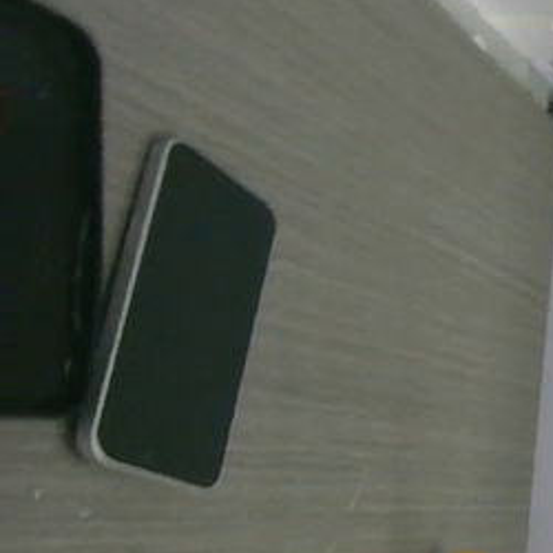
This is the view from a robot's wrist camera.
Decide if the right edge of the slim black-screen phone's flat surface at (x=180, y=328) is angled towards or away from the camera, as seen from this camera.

away

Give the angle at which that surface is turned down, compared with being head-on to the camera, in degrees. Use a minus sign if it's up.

0

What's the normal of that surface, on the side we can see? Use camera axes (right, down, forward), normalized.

(0.82, -0.01, -0.57)

